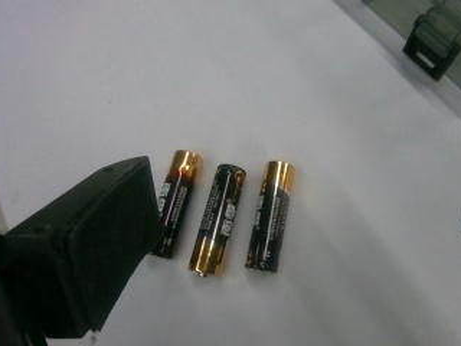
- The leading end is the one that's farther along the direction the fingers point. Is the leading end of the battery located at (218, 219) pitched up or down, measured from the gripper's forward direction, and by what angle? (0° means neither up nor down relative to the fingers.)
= Up by 51°.
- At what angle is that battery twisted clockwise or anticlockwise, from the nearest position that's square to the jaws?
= Clockwise by 14°.
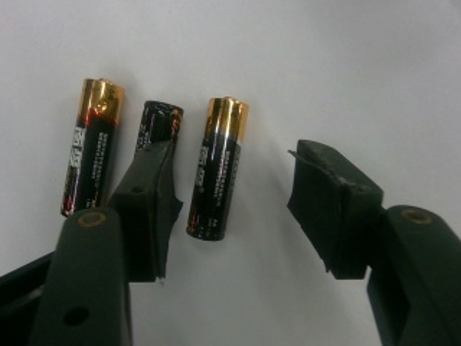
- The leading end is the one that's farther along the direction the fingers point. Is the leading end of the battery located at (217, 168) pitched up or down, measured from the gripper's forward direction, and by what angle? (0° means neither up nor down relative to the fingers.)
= Up by 74°.
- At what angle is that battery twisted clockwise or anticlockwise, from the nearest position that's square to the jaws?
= Clockwise by 12°.
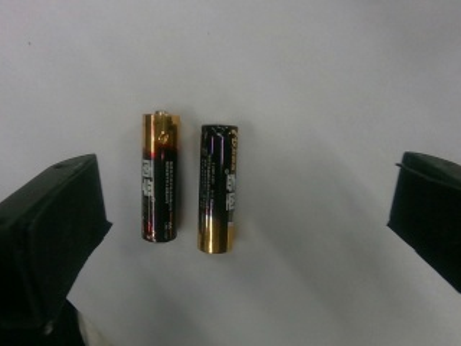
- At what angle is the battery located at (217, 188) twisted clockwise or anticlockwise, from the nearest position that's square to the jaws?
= Clockwise by 3°.
